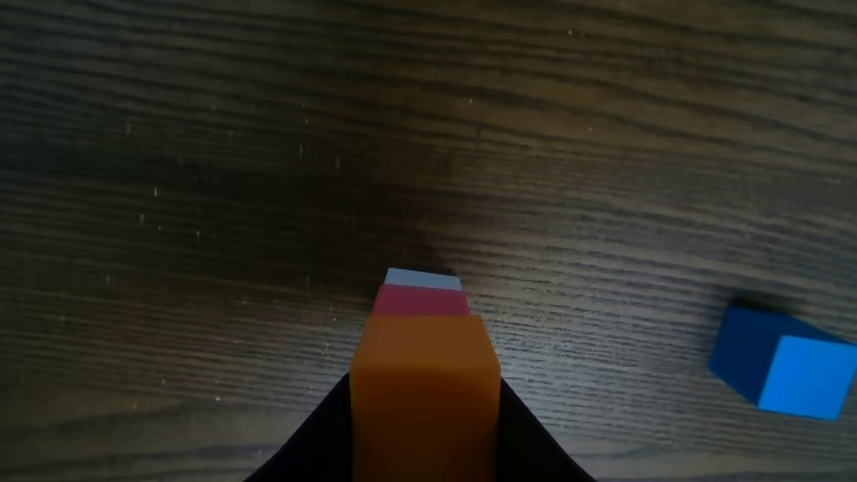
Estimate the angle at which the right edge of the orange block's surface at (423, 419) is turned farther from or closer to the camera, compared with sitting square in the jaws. 6 degrees farther
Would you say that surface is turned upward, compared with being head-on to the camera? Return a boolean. false
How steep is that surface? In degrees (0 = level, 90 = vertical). 6 degrees
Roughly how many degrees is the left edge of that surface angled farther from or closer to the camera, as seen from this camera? 3 degrees closer
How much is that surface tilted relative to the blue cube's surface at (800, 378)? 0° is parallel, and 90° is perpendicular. 7 degrees
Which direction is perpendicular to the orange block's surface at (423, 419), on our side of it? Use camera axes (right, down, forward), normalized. (0.06, 0.08, -0.99)
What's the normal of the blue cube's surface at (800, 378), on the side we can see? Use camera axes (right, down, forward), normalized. (-0.02, 0.16, -0.99)
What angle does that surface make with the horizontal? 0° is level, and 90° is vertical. 2 degrees
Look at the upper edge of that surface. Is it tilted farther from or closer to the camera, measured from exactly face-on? closer
